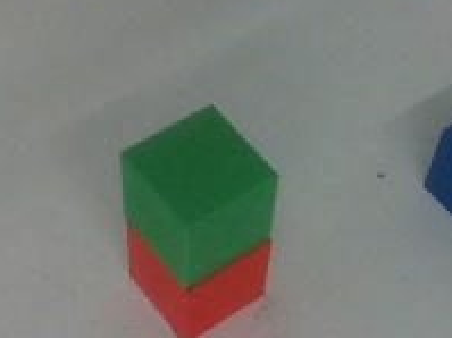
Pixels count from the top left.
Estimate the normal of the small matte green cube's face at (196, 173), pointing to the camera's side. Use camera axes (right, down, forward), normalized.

[0.05, -0.60, -0.80]

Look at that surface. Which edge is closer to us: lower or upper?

Lower.

